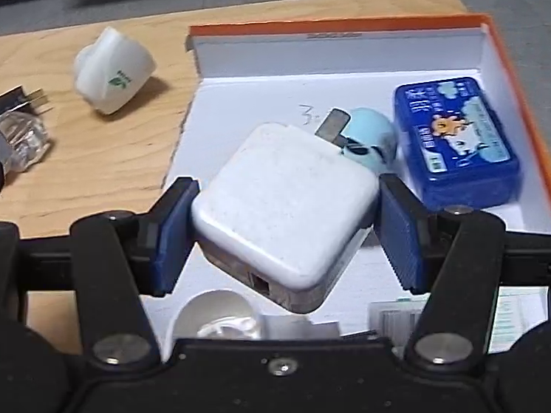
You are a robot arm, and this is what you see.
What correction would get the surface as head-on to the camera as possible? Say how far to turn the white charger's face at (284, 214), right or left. Turn it left by 1 degree.
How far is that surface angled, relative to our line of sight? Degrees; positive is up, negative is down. 32
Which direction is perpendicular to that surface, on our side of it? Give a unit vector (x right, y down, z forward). x=0.00, y=-0.55, z=-0.84
